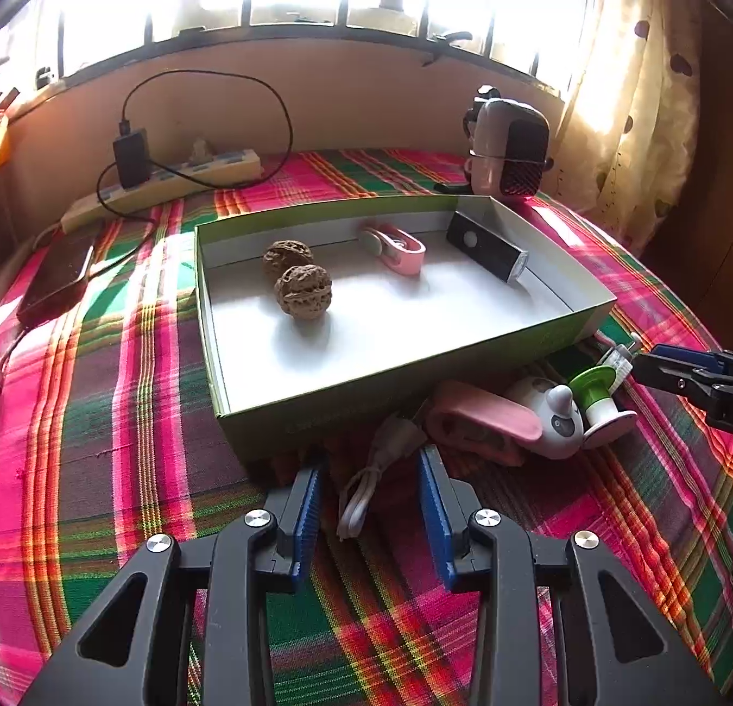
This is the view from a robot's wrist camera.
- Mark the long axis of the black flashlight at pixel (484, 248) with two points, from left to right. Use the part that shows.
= (448, 222) and (520, 275)
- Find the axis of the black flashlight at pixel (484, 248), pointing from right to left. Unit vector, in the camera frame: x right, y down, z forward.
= x=-0.57, y=-0.67, z=0.48
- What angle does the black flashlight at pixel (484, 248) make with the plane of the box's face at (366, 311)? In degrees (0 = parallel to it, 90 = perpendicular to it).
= 2 degrees
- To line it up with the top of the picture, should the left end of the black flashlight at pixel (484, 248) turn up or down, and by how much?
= turn it 36 degrees down
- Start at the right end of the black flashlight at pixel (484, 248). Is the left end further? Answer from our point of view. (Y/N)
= Y
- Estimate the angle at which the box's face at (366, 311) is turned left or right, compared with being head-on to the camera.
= 9 degrees right
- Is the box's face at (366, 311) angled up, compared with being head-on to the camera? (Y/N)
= Y
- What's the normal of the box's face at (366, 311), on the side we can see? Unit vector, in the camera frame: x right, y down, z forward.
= x=0.10, y=-0.66, z=-0.74
